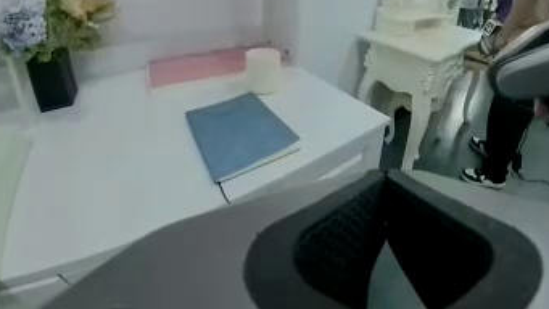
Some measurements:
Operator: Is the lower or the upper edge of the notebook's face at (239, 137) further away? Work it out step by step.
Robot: Normal (right, down, forward): [-0.14, -0.73, -0.67]
Result: Upper.
